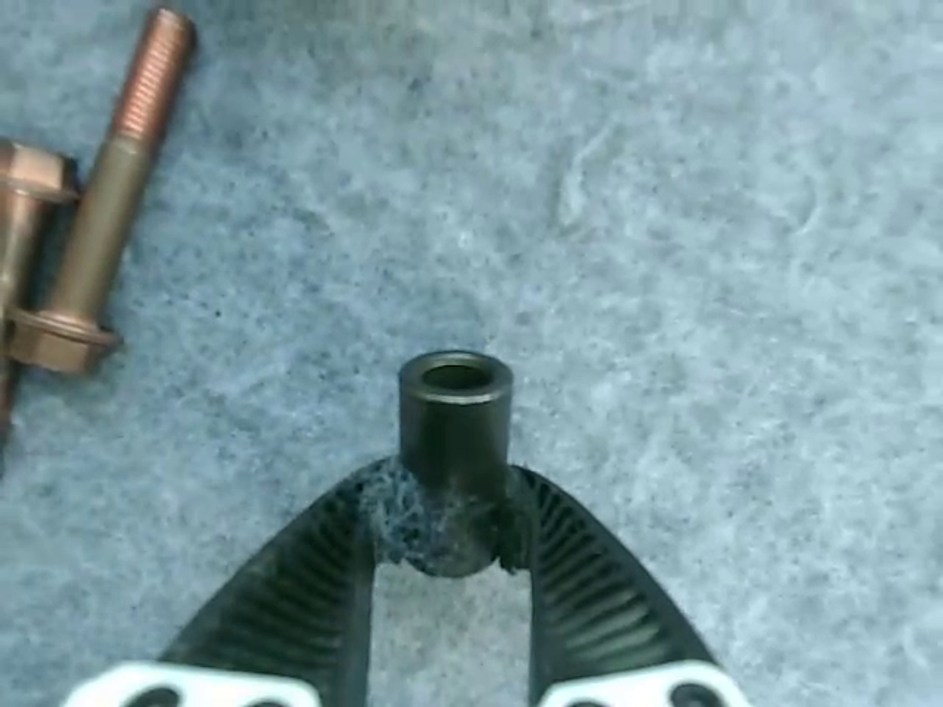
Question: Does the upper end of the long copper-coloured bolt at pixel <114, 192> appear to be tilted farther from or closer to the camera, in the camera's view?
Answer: Farther from the camera

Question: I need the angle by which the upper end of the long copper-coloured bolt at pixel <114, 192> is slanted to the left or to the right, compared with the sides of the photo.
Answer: 19° to the right

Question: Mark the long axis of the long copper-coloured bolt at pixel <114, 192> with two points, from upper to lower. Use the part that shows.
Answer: <177, 13> and <52, 370>

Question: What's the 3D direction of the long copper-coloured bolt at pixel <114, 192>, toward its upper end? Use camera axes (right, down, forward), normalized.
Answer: x=0.27, y=-0.96, z=0.10

